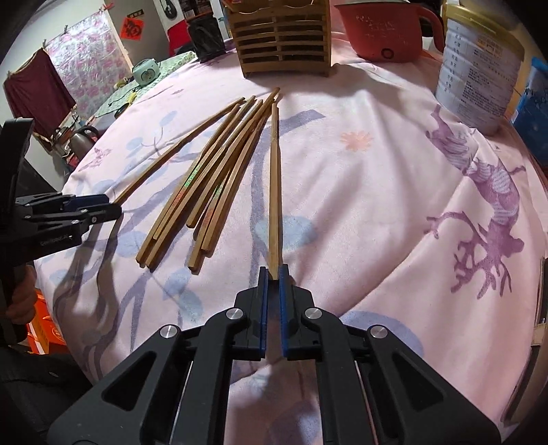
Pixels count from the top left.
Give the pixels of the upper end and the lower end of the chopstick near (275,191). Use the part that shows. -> (275,103) and (275,279)
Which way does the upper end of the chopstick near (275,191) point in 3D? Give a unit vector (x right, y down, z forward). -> (0.00, -0.87, 0.50)
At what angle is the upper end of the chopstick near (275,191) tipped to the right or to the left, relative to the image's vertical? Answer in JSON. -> {"direction": "none", "degrees": 0}
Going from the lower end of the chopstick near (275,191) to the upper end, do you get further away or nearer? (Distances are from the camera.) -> further away
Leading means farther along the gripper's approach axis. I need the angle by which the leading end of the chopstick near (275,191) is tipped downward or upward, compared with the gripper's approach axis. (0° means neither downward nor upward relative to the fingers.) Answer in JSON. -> {"direction": "up", "degrees": 44}
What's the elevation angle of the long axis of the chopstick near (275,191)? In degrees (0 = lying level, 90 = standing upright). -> 1 deg
